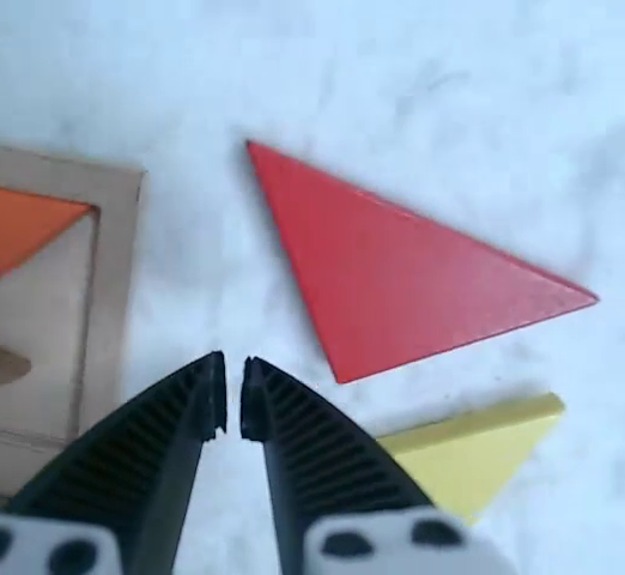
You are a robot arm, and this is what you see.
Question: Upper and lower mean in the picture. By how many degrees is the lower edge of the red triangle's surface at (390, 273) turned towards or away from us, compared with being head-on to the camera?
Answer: away from us by 19°

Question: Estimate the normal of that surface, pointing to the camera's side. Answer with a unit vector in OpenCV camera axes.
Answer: [0.05, 0.34, -0.94]

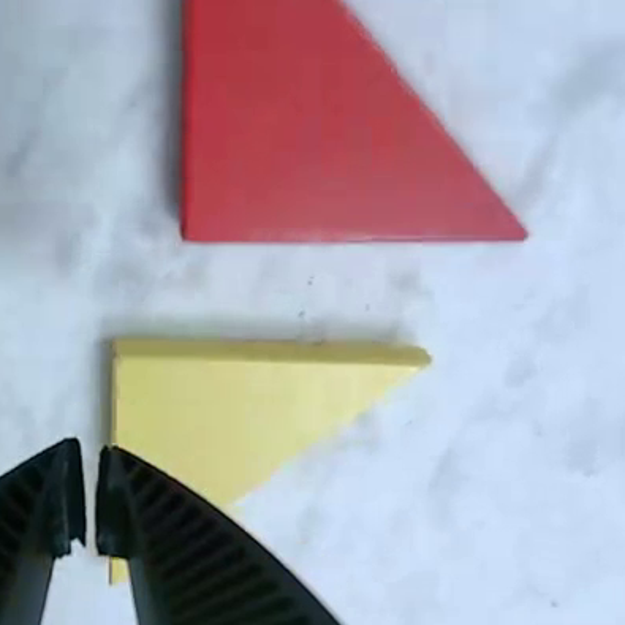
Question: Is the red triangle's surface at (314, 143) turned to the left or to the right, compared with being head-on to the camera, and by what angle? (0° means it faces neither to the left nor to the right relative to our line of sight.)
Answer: to the right by 13°

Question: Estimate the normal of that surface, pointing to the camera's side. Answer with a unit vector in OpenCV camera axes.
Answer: [0.22, 0.34, -0.91]

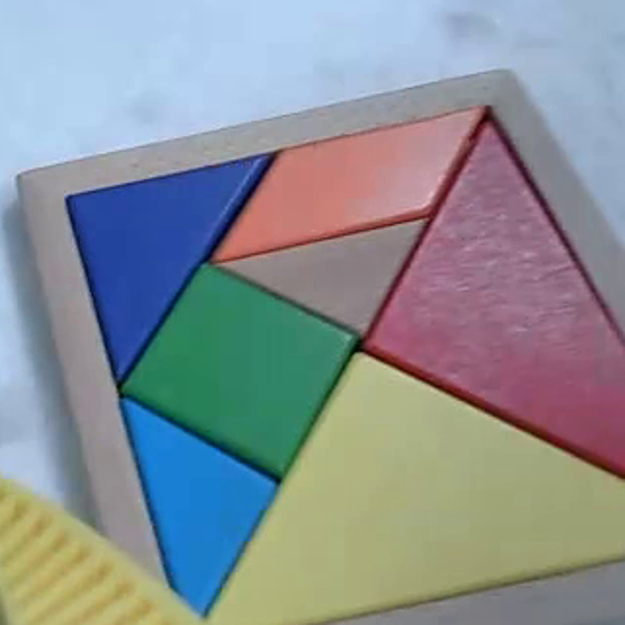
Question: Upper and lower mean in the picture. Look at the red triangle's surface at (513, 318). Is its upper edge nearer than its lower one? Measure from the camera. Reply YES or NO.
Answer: NO

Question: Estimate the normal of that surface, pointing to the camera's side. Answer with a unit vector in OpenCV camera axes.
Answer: [0.20, -0.47, -0.86]

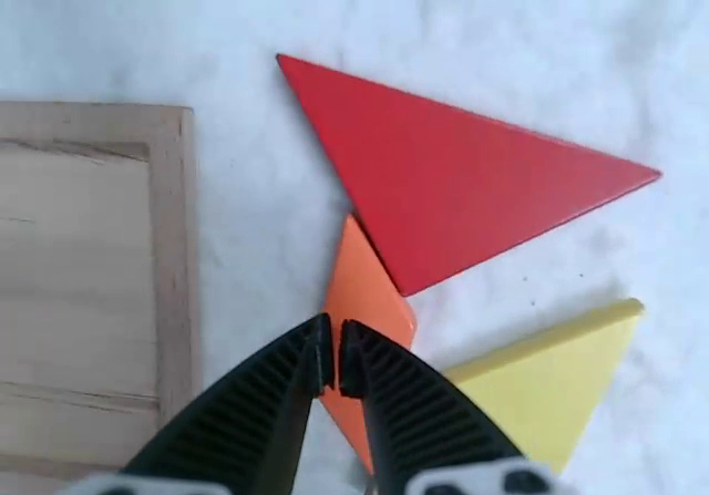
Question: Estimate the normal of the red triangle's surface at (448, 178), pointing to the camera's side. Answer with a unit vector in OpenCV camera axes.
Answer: [-0.14, 0.18, -0.97]

